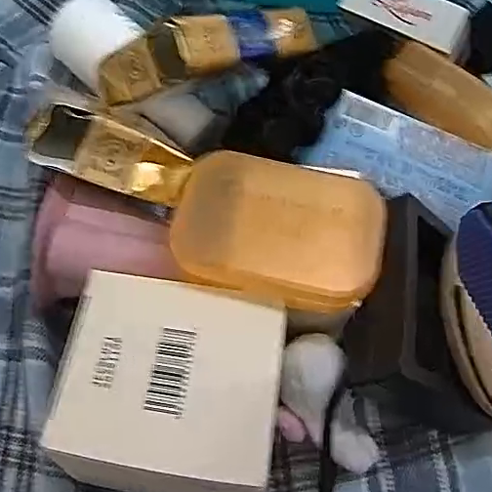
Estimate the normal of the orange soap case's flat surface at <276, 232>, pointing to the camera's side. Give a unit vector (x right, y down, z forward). [0.10, -0.34, -0.93]
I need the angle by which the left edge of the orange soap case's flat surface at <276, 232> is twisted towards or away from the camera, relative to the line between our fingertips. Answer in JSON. {"direction": "towards", "degrees": 2}
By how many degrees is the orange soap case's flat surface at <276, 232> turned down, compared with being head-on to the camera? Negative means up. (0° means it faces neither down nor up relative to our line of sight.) -22
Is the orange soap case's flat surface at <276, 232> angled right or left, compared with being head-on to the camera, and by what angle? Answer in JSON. {"direction": "right", "degrees": 9}
